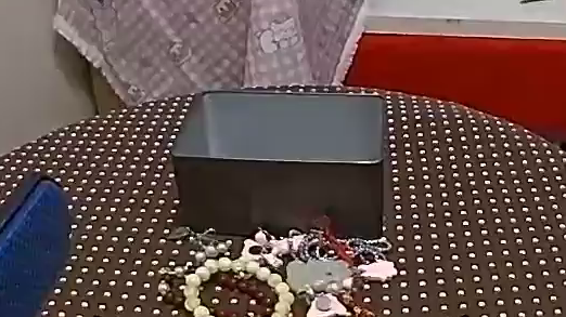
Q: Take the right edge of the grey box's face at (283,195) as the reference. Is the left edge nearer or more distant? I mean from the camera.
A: More distant.
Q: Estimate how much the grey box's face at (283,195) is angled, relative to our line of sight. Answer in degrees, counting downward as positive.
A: 36
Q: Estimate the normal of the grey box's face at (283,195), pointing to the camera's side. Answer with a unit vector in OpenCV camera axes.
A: [-0.13, 0.54, -0.83]
